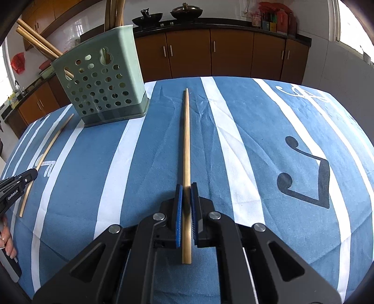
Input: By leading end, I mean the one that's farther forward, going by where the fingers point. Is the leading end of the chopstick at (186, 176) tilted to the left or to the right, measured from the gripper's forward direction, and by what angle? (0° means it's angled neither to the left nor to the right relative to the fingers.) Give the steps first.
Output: Ends: upper (186, 88); lower (186, 263)
Axis, lower to upper (right, down, forward): x=0.00, y=-0.78, z=0.63
Fingers: x=0.00, y=-0.26, z=0.97
Result: 0 degrees
